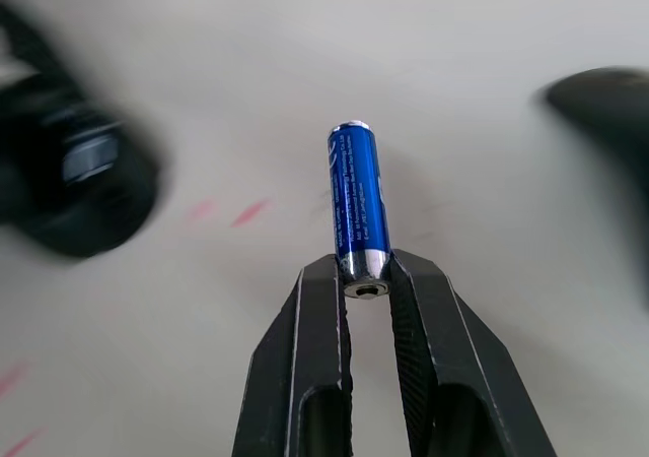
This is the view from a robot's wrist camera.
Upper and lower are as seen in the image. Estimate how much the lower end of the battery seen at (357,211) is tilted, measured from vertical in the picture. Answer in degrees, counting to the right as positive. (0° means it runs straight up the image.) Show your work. Ends: lower (366,298); upper (348,121)
Result: 6
